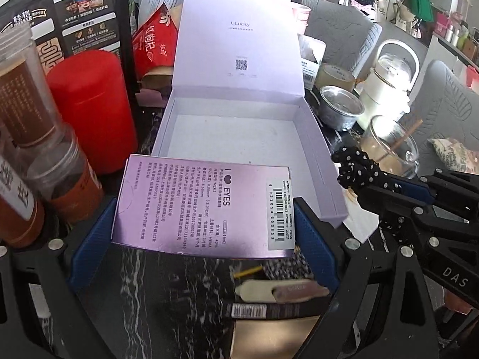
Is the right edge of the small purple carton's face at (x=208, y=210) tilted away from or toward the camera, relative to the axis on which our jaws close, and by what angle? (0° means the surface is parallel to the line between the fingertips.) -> toward by 1°
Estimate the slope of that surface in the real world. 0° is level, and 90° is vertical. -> 14°
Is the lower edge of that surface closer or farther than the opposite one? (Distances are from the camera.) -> closer
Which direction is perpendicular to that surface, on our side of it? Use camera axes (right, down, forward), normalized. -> [0.15, -0.34, -0.93]
